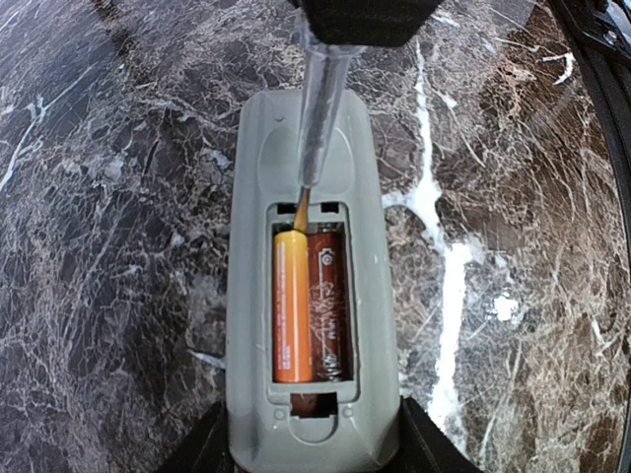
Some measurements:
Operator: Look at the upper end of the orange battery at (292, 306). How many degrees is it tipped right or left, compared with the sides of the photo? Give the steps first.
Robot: Ends: upper (290, 231); lower (294, 382)
Result: left by 1 degree
